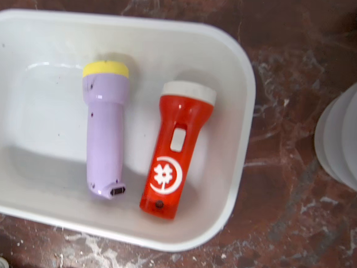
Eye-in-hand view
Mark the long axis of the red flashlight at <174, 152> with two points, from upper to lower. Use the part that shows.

<193, 82> and <157, 216>

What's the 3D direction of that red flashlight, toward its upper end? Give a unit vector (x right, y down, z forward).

(0.25, -0.97, 0.00)

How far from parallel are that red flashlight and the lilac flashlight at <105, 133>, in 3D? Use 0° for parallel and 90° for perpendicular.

14°

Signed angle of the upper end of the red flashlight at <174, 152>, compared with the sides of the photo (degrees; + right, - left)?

15

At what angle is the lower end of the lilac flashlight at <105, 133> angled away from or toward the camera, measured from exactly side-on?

toward by 6°

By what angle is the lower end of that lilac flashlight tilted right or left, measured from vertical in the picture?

left by 2°

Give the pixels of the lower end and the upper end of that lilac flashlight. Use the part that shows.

<103, 198> and <107, 61>

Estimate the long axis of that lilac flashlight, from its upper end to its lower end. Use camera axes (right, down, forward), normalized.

(-0.02, 0.99, -0.10)

